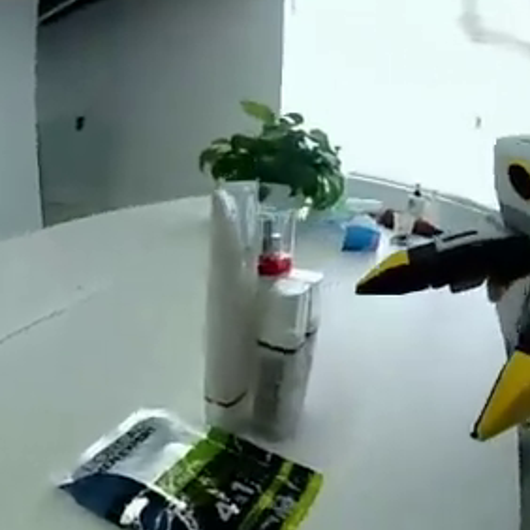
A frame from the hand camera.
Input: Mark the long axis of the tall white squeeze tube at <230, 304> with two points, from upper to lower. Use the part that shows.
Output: <233, 182> and <225, 427>
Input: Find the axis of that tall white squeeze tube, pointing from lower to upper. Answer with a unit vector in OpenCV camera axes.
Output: x=0.07, y=-0.96, z=-0.29
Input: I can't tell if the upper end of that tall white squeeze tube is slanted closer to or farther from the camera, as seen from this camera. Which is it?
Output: Closer to the camera.
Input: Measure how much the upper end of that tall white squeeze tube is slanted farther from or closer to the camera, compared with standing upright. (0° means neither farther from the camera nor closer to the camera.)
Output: 0 degrees.
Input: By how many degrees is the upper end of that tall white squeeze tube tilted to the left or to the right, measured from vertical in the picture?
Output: To the right by 2 degrees.
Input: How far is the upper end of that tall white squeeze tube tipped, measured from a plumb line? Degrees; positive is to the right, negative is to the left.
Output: -1
